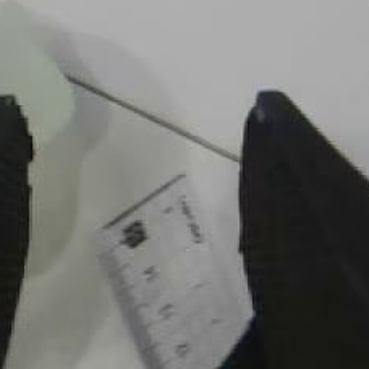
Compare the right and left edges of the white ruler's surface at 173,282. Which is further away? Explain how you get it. Normal (right, down, forward): [0.58, 0.17, -0.80]
Result: The right edge
